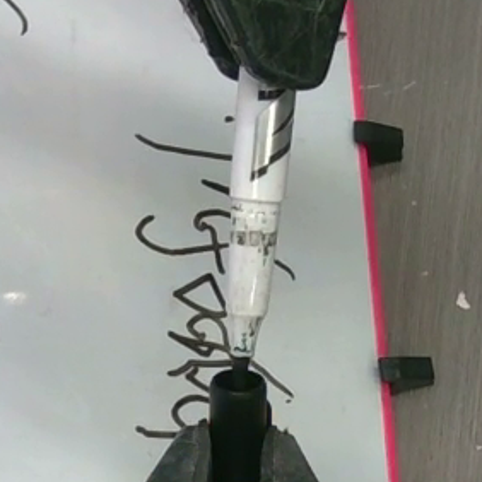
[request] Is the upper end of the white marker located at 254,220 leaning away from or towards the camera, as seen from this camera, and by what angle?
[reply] 9 degrees towards.
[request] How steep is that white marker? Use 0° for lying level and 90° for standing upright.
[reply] 27 degrees.
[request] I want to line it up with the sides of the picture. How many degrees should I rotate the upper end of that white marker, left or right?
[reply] Turn it 5 degrees left.
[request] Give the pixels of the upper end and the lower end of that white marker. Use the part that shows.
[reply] 267,72 and 242,358
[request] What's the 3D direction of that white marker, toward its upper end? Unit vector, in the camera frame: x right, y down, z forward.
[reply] [0.08, -0.98, -0.17]
